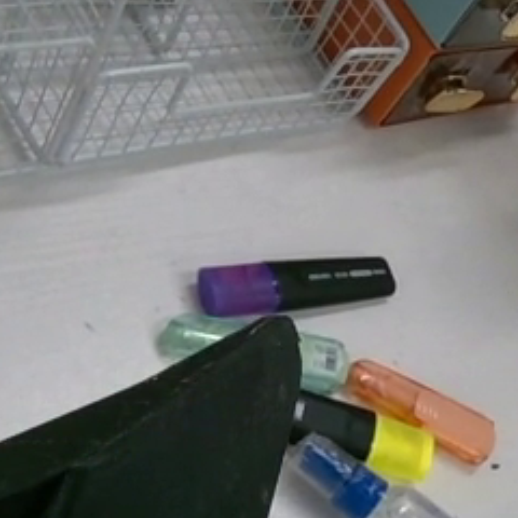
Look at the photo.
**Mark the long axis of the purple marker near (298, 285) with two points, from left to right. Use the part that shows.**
(197, 296) and (393, 275)

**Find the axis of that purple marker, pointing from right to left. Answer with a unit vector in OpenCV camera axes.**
x=-0.88, y=0.07, z=-0.48

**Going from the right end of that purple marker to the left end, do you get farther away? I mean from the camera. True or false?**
false

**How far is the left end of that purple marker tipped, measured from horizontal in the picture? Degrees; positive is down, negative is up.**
6

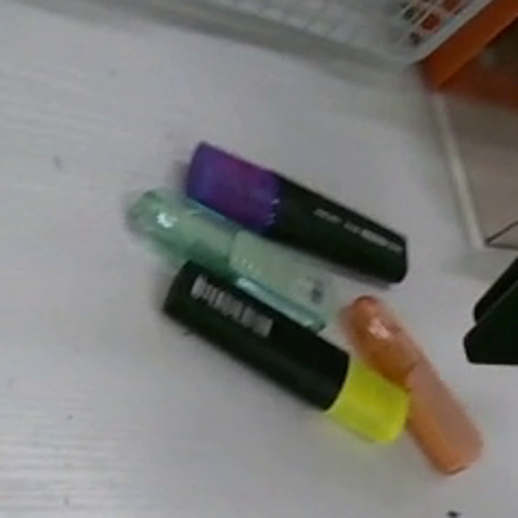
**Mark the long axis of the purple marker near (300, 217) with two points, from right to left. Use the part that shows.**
(408, 268) and (189, 166)

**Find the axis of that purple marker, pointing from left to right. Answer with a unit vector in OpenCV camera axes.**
x=0.83, y=0.33, z=0.46

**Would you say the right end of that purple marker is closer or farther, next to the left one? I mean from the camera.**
farther

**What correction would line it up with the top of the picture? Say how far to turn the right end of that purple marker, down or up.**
turn it 25° up

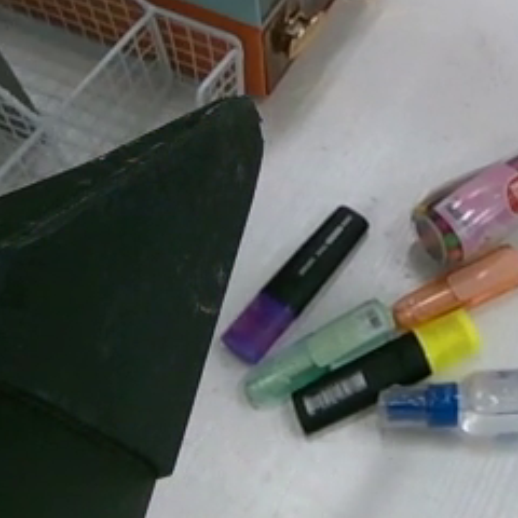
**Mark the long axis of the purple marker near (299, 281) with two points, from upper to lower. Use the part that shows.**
(358, 213) and (236, 354)

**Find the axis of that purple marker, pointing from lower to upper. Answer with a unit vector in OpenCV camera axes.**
x=0.63, y=-0.70, z=0.33

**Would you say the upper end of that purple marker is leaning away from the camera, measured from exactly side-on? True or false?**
true

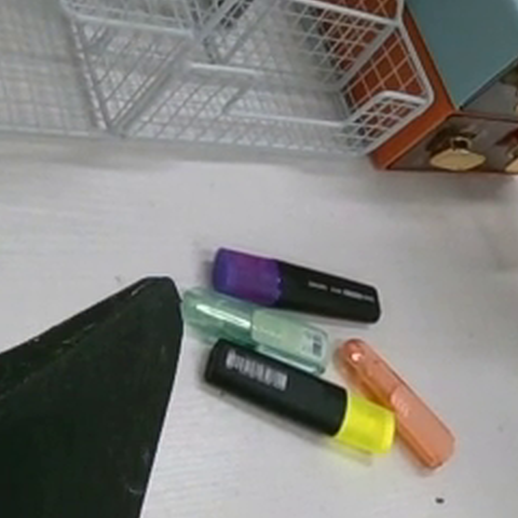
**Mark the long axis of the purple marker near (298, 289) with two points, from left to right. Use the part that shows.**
(212, 270) and (382, 308)

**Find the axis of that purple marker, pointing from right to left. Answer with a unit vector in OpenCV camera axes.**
x=-0.82, y=-0.21, z=-0.53

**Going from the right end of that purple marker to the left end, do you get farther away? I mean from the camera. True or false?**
false

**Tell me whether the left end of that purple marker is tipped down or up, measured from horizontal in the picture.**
up

